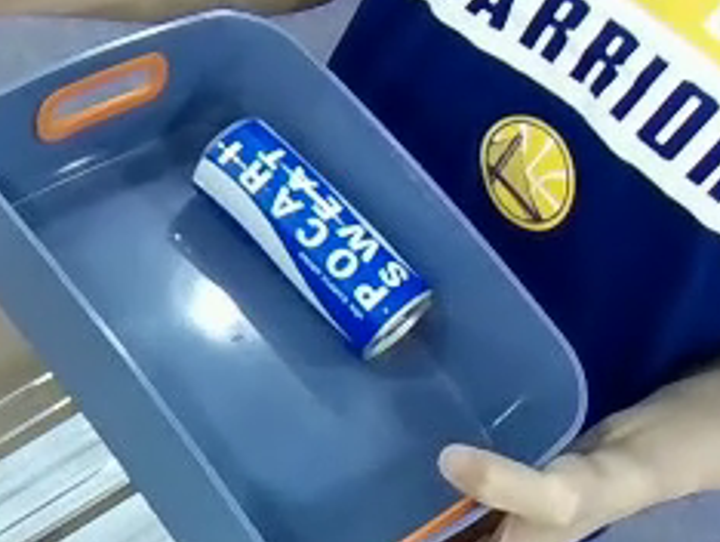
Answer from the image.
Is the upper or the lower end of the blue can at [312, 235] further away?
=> Upper
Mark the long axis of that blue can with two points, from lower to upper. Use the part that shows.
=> [404, 337] and [216, 137]
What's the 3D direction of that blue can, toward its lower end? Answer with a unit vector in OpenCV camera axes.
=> [0.66, 0.72, -0.23]
